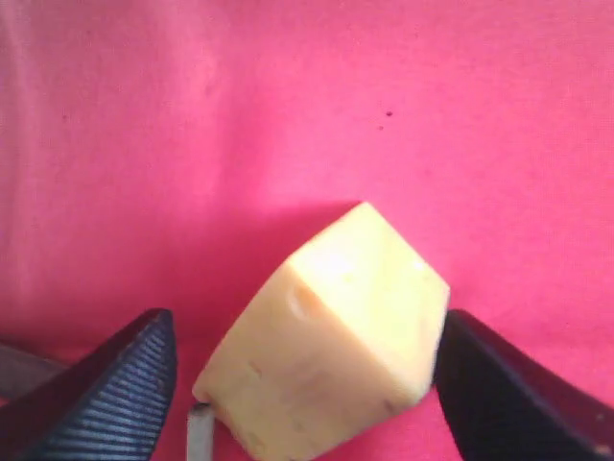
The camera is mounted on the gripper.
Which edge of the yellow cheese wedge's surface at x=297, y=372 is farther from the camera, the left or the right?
left
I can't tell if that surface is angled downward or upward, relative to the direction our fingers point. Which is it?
down
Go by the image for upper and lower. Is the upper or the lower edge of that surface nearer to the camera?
upper
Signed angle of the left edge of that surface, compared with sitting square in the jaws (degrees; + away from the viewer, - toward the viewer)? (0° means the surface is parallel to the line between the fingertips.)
34
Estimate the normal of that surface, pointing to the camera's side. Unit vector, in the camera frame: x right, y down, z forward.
(-0.55, 0.42, -0.72)
